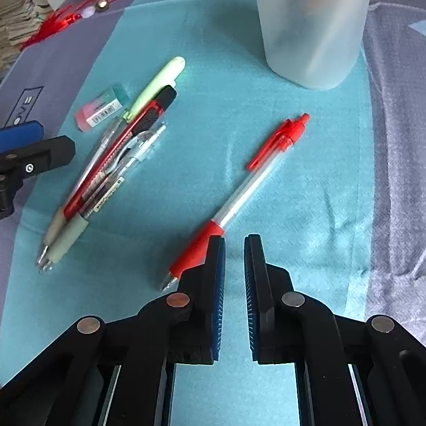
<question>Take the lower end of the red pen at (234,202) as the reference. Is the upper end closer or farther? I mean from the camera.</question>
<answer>Farther.</answer>
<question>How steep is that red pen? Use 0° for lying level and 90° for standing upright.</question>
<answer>3°.</answer>
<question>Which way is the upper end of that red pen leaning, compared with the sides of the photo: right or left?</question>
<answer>Right.</answer>
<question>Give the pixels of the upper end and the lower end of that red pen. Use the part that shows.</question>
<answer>(304,111) and (162,290)</answer>
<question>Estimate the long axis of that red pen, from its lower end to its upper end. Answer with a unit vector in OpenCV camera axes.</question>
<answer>x=0.62, y=-0.77, z=0.13</answer>
